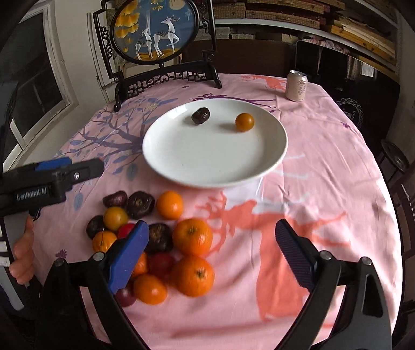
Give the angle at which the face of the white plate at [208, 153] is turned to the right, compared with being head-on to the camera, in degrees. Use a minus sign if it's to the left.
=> -7
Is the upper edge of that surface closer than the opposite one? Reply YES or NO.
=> NO
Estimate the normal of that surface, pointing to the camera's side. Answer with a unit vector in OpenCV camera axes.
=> [-0.09, -0.63, -0.77]
